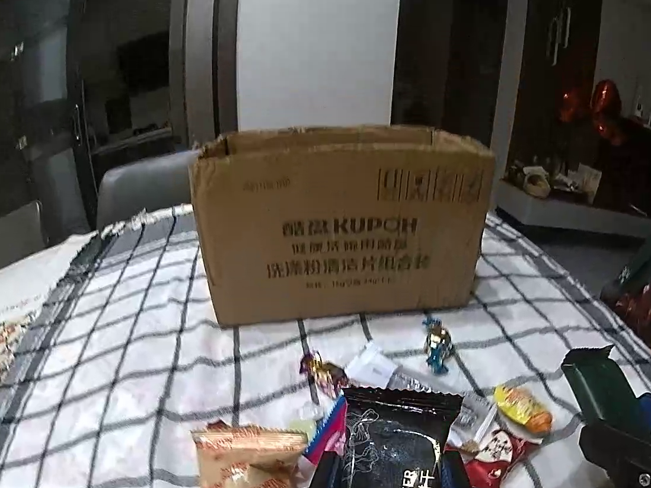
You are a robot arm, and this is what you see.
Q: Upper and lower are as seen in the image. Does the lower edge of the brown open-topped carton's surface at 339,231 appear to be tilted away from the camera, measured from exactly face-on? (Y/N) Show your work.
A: Normal (right, down, forward): x=0.07, y=0.44, z=-0.90
Result: Y
